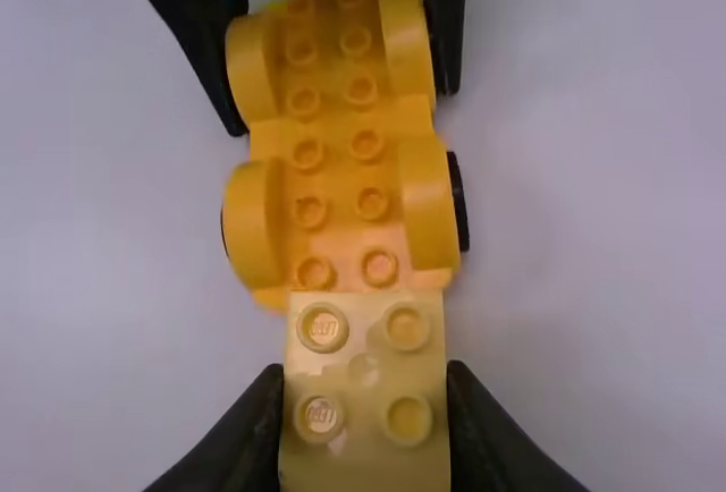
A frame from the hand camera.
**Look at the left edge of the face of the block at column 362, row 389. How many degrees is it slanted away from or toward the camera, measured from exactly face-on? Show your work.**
Normal (right, down, forward): [-0.09, -0.30, -0.95]
Result: 5 degrees away

